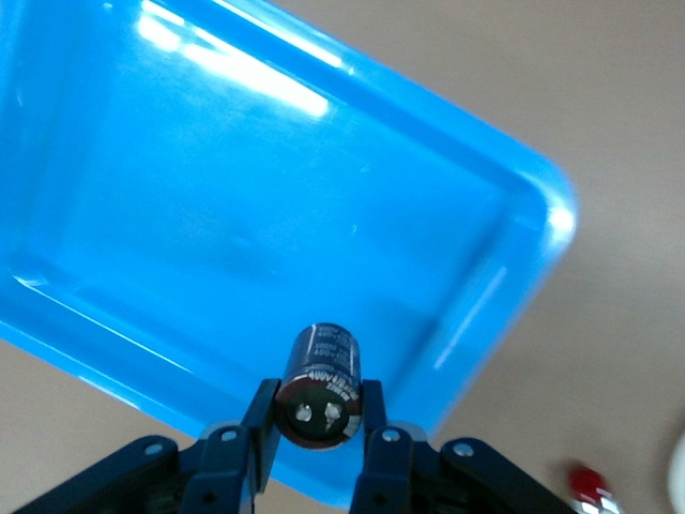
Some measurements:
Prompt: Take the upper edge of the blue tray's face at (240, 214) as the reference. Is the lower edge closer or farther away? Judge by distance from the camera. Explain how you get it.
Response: Normal (right, down, forward): (-0.09, 0.24, -0.97)
Result: farther away

